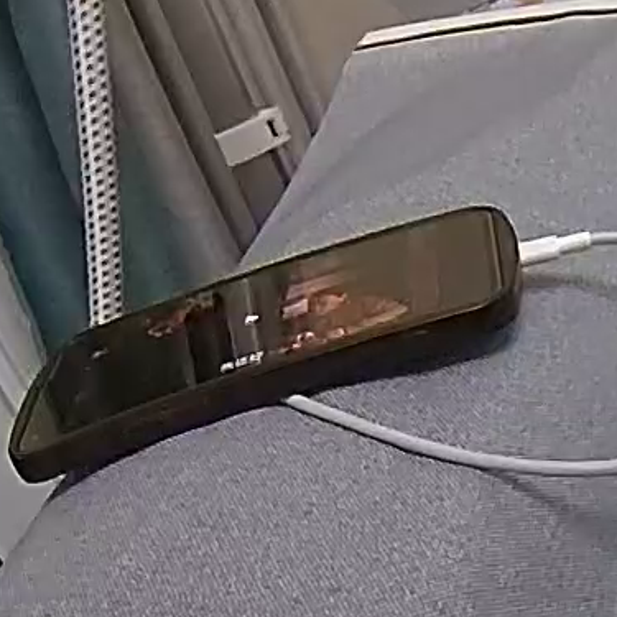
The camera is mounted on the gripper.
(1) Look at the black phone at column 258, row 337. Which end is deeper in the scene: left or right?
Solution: The left end
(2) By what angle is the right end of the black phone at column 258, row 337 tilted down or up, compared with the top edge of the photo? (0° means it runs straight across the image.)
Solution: 18 degrees up
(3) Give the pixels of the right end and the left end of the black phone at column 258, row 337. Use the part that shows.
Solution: column 521, row 262 and column 3, row 432
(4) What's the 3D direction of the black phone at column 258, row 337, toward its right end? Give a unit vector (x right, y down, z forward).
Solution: x=0.95, y=-0.25, z=-0.19
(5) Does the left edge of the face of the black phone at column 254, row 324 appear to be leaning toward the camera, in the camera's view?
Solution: No
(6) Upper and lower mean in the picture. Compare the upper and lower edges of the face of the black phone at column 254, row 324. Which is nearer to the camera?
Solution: The lower edge
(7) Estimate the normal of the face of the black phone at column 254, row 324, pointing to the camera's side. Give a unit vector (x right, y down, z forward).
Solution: x=-0.31, y=-0.84, z=-0.44
